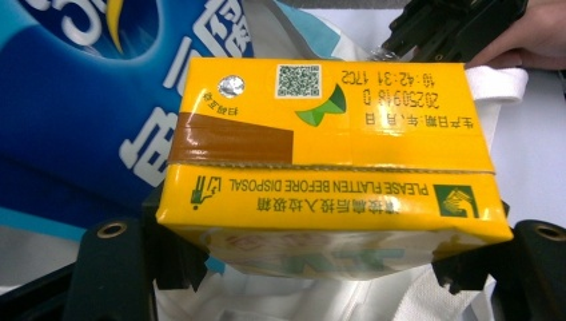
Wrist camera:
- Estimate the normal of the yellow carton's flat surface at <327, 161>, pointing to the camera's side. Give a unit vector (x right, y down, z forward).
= (-0.06, -0.38, -0.92)
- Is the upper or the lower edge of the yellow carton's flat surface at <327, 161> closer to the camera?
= lower
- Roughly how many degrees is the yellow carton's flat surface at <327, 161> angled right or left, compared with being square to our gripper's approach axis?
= 5 degrees left
